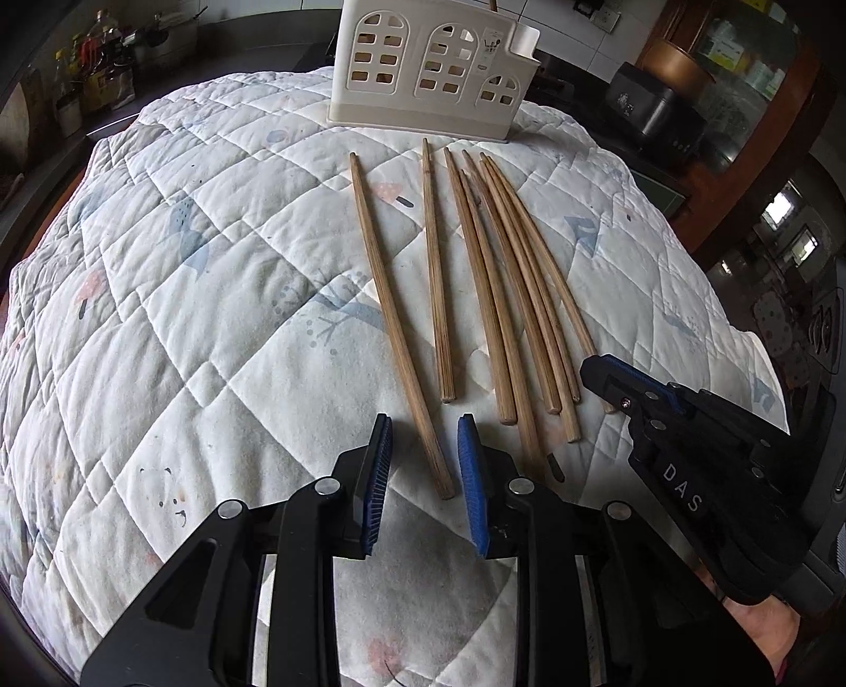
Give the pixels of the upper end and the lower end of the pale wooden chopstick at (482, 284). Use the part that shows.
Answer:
(446, 147) and (509, 425)
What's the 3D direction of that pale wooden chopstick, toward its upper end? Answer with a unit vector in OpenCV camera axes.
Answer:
[-0.07, -0.87, 0.49]
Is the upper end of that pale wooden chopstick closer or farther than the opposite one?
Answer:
Farther
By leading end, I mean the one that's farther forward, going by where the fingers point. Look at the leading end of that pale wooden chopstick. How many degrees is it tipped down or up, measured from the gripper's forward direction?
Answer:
Up by 45°
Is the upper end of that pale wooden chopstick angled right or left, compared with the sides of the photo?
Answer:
Left
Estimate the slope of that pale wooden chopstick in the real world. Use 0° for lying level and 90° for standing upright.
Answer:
0°
